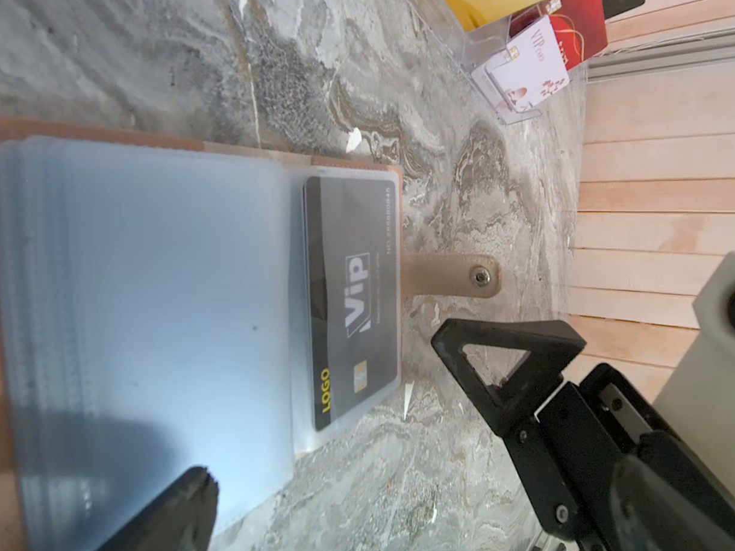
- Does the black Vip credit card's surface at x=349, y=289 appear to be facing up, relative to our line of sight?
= No
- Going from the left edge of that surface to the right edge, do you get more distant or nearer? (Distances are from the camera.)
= More distant
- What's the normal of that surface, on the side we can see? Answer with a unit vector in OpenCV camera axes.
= x=0.80, y=0.09, z=-0.60
